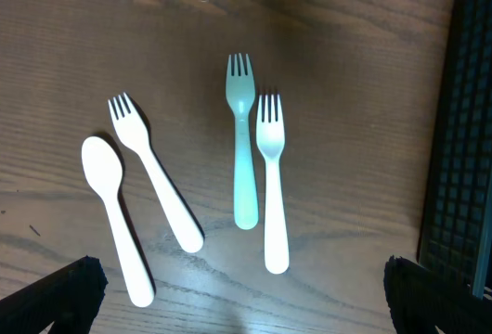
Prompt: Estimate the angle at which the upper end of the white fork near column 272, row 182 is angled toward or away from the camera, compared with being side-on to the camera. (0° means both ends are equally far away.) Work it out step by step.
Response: Ends: upper column 267, row 94; lower column 277, row 273
Axis, lower to upper (right, down, forward): x=-0.06, y=-1.00, z=-0.04
Result: Toward by 6°.

